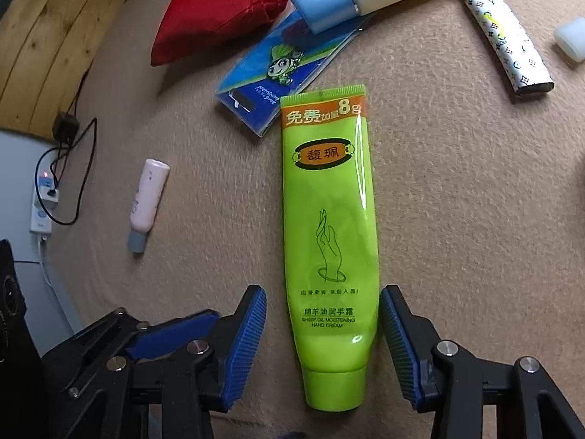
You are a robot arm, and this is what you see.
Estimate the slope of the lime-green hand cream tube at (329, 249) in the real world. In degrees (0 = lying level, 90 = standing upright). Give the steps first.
Ends: upper (316, 86); lower (340, 411)
Axis, lower to upper (right, down, forward): x=-0.05, y=-0.98, z=0.19
Up: x=-0.49, y=-0.09, z=-0.87
Result: 3 degrees.

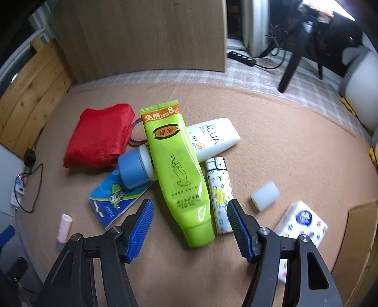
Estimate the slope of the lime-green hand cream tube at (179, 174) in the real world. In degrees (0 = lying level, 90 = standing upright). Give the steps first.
Ends: lower (204, 244); upper (156, 104)
Axis, upper to lower (right, down, forward): x=0.33, y=0.89, z=-0.32
Up: x=-0.17, y=-0.45, z=-0.88
Result: 10 degrees.

